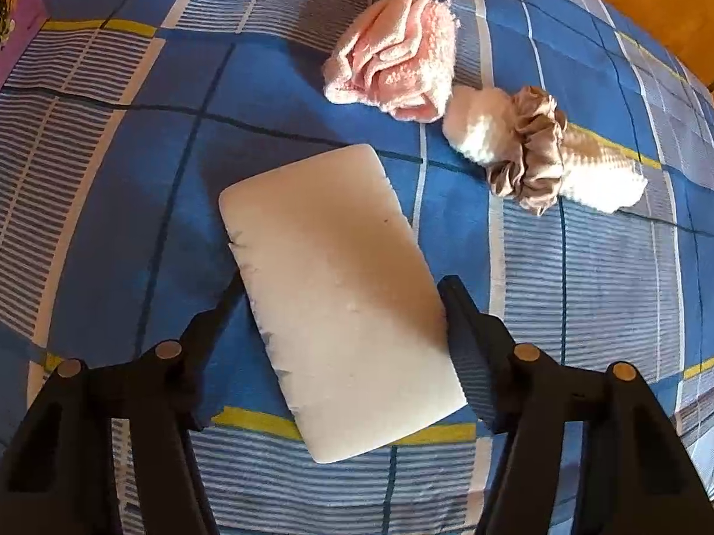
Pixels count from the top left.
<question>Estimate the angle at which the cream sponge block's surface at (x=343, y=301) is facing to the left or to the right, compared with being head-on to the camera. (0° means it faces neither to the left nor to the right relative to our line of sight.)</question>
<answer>right by 4 degrees</answer>
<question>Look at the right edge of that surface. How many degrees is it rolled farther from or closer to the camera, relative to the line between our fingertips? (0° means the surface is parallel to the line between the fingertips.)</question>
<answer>farther by 4 degrees</answer>
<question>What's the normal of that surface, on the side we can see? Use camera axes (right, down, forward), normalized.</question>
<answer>(0.11, -0.10, -0.99)</answer>
